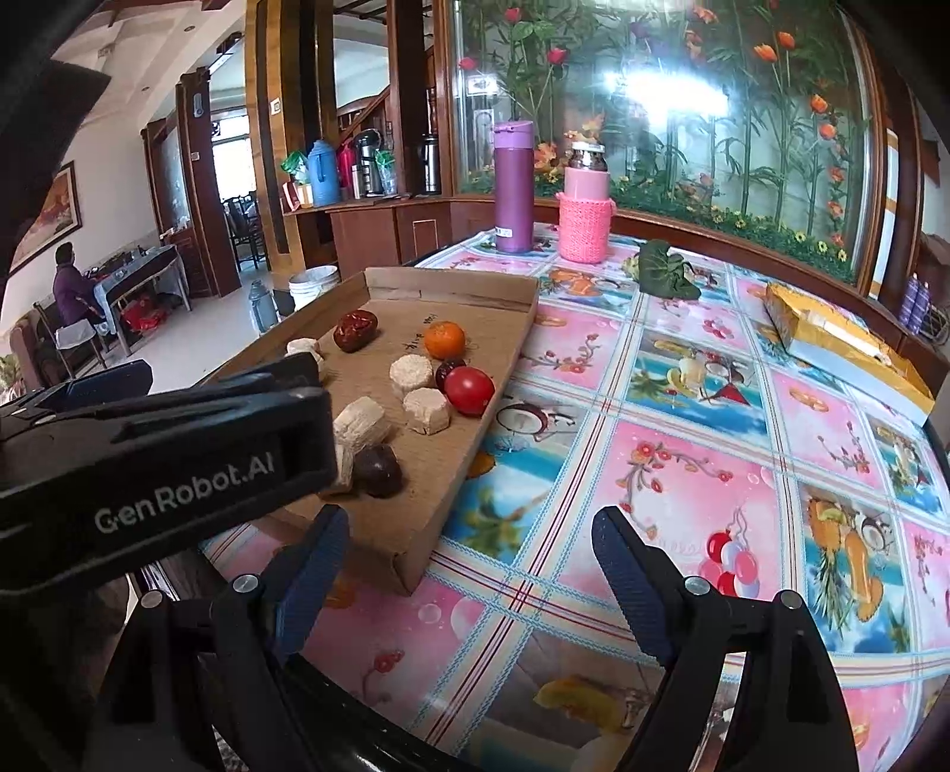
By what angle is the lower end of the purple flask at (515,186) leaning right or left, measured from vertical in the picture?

Left by 1 deg

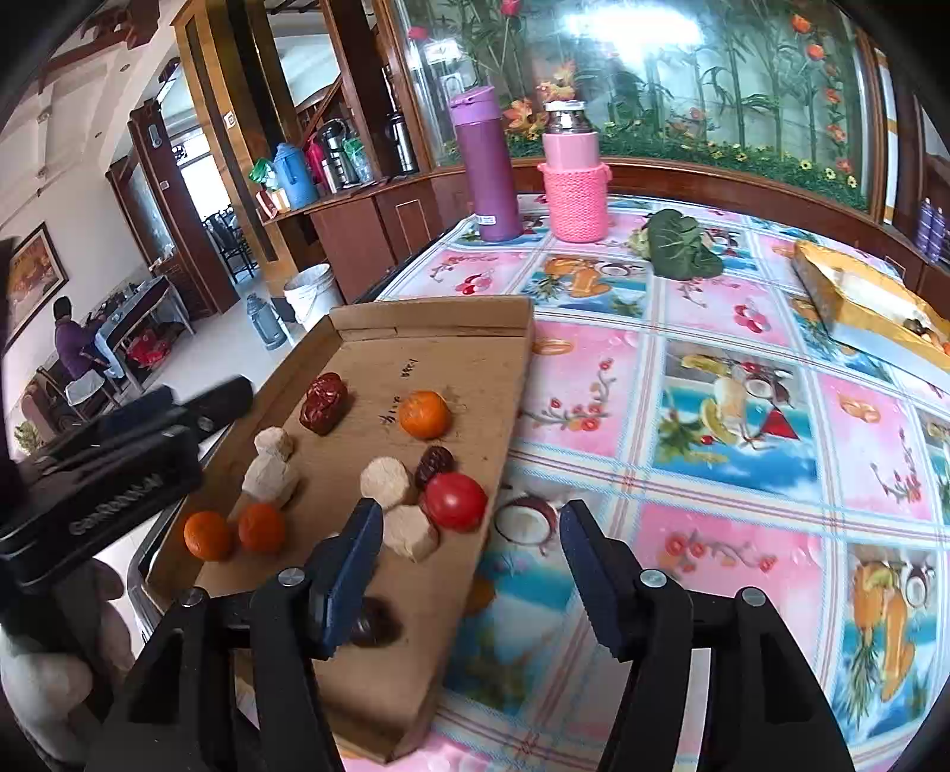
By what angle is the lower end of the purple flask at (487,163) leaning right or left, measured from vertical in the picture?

Right by 13 deg

